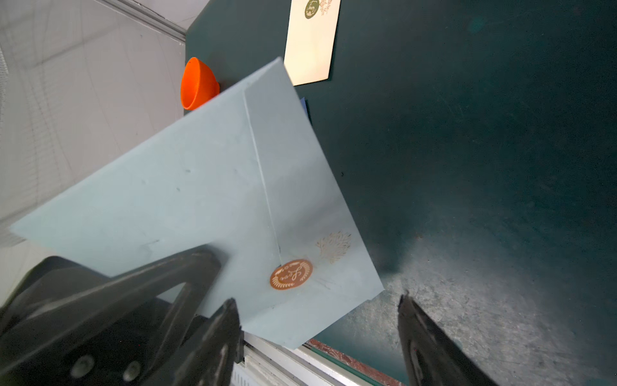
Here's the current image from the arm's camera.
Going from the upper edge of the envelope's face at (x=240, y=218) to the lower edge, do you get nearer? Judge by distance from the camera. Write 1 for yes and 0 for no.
0
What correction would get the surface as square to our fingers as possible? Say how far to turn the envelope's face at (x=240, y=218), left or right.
Turn it 24° left
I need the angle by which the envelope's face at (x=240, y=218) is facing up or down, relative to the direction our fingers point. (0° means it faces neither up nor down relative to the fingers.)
9° down
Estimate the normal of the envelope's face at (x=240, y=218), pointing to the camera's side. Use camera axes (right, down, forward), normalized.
x=0.38, y=0.54, z=-0.75
